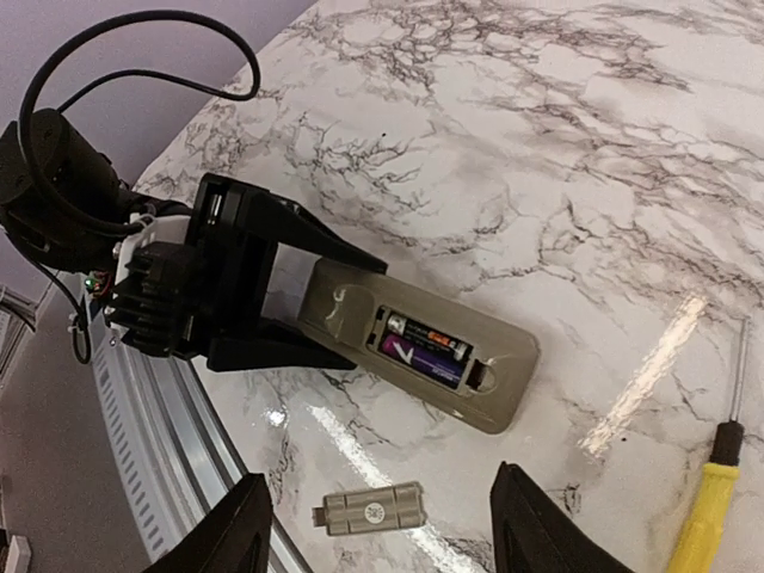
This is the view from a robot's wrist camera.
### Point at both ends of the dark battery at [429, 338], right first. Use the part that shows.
[470, 356] and [387, 319]

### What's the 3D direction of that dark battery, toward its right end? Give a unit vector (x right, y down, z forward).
x=0.80, y=0.32, z=-0.51

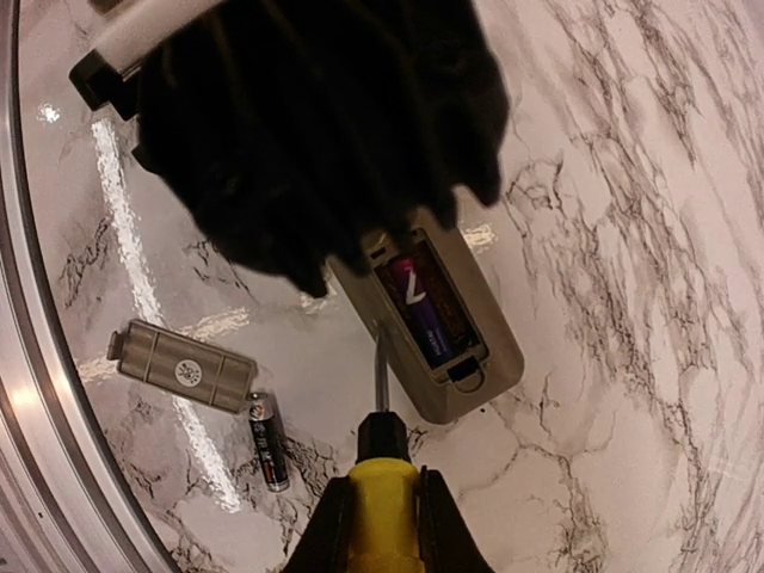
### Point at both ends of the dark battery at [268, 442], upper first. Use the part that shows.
[257, 392] and [279, 491]

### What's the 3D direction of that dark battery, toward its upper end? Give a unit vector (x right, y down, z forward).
x=-0.14, y=-0.99, z=-0.02

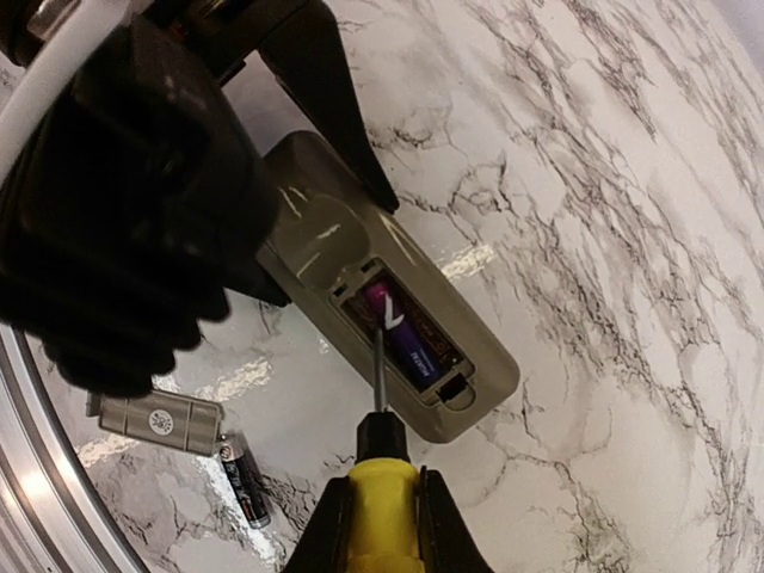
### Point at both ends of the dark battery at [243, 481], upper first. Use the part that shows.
[226, 434] and [262, 527]

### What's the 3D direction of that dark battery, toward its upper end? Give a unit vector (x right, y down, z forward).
x=-0.30, y=-0.95, z=0.08

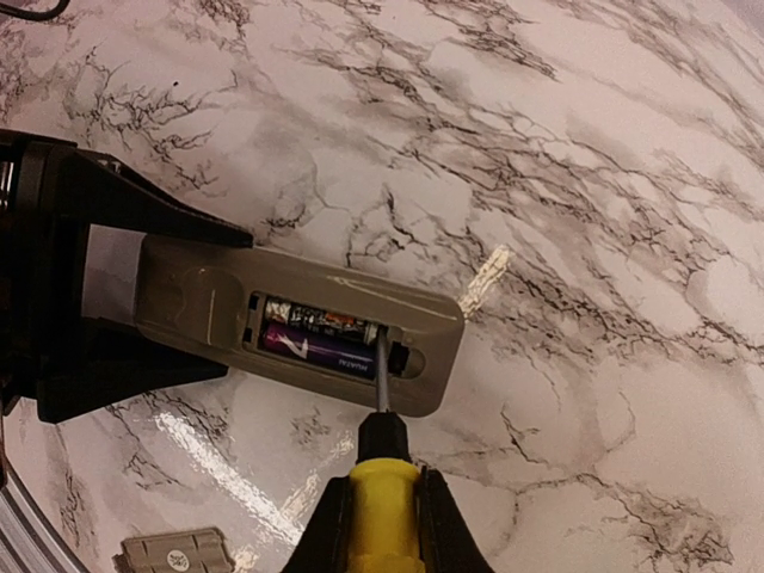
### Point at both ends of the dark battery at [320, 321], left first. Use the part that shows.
[265, 307] and [376, 335]

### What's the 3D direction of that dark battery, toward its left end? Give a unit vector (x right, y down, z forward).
x=-0.97, y=-0.23, z=0.01

